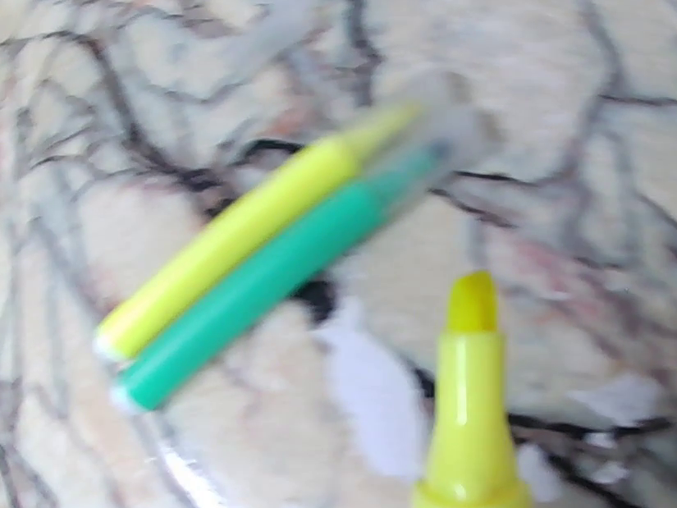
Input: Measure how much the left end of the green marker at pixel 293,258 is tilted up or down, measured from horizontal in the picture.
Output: 38 degrees down
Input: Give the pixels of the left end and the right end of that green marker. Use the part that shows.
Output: 118,407 and 484,122
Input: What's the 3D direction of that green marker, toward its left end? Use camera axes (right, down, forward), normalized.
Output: (-0.80, 0.60, 0.03)
